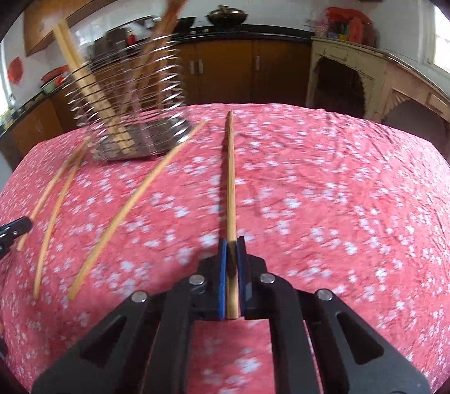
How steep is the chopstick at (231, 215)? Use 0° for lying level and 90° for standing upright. 0°
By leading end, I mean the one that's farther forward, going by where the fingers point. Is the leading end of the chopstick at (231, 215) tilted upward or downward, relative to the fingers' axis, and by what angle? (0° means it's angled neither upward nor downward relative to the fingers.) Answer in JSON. {"direction": "up", "degrees": 35}
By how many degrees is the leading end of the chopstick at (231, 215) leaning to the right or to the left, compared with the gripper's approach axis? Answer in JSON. {"direction": "left", "degrees": 1}
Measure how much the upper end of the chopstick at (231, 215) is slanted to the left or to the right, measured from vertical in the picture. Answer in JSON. {"direction": "left", "degrees": 1}
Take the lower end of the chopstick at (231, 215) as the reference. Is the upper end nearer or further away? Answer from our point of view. Further away
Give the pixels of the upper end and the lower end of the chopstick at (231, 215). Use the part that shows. (230, 111) and (233, 319)
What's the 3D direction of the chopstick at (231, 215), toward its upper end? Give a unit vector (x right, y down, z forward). (0.01, -0.76, 0.64)
